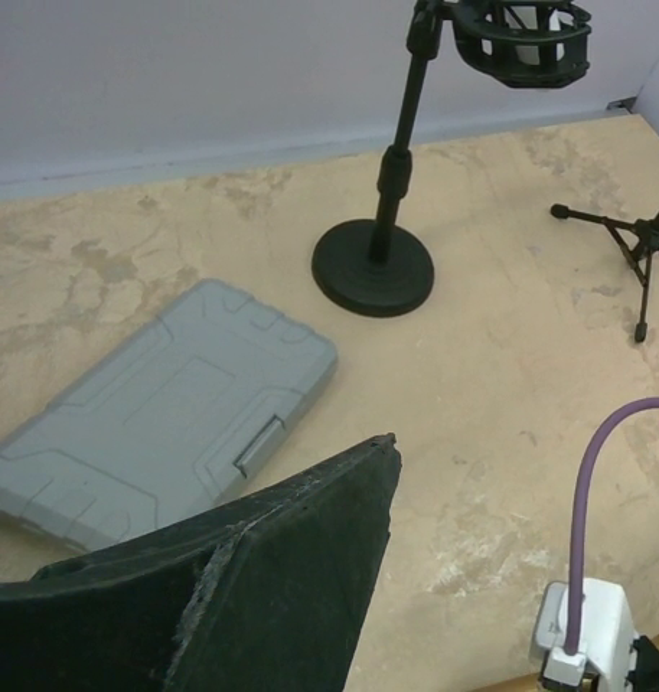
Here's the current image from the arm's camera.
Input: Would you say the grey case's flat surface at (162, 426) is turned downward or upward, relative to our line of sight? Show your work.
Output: Normal (right, down, forward): x=0.09, y=-0.53, z=-0.84
Result: up
